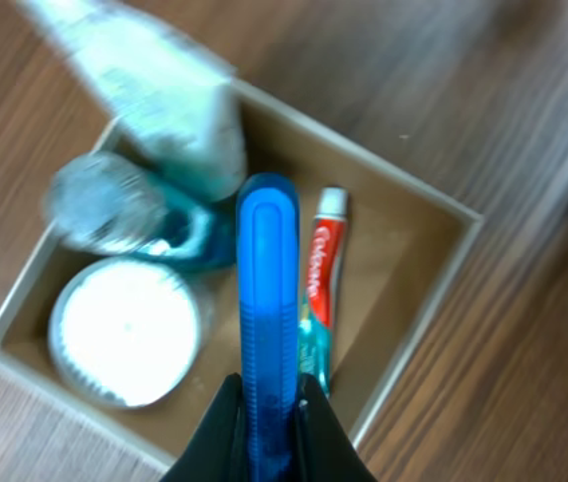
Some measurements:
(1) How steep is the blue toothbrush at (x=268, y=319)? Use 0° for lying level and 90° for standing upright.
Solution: 17°
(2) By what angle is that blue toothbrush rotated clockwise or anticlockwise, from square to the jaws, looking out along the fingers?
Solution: Anticlockwise by 1°
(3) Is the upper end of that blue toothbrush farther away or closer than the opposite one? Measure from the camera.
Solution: Closer
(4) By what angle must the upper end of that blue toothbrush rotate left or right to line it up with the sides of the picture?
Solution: Turn it right by 1°
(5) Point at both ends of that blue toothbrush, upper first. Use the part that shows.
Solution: (x=266, y=174) and (x=271, y=481)
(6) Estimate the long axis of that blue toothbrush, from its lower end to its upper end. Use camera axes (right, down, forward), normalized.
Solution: [-0.01, -0.97, -0.24]
